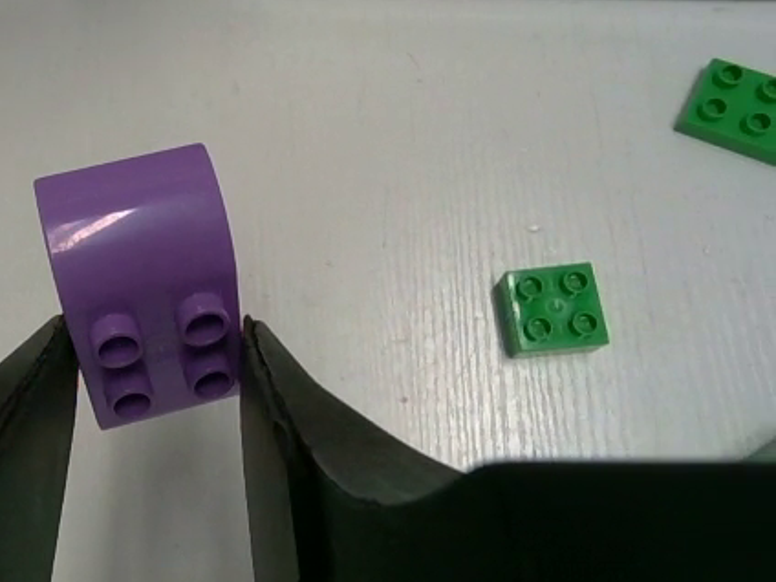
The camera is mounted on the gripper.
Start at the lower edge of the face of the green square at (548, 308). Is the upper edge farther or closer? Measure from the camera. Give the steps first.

Normal (right, down, forward): (0.01, -0.23, -0.97)
Result: Farther

